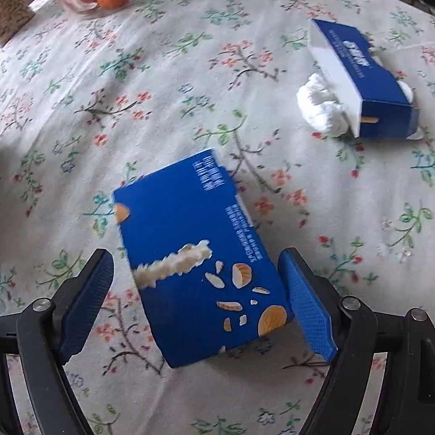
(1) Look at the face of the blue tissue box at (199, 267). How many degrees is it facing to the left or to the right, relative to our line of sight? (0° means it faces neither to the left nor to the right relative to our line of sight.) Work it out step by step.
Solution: Normal (right, down, forward): [-0.04, -0.29, -0.96]
Result: left by 6°
